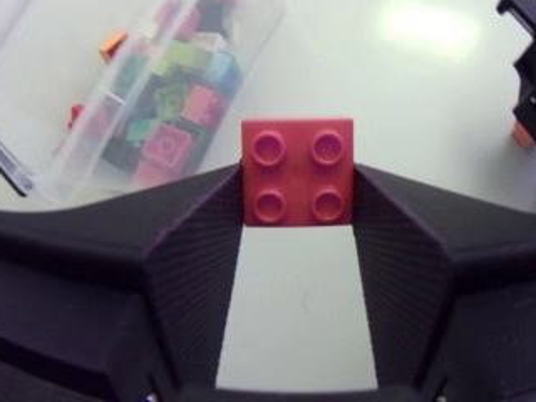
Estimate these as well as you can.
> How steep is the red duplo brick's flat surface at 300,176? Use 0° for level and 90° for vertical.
23 deg
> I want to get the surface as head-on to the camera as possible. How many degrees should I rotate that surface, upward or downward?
Turn it upward by 10 deg
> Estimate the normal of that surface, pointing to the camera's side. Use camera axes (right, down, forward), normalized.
x=-0.08, y=0.24, z=-0.97
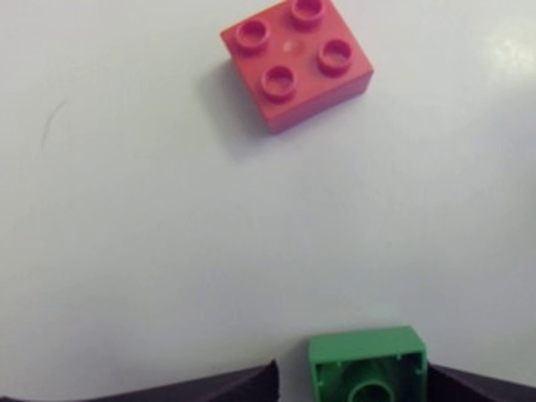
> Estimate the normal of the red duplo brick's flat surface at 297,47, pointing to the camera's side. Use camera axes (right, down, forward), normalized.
x=-0.14, y=0.00, z=-0.99
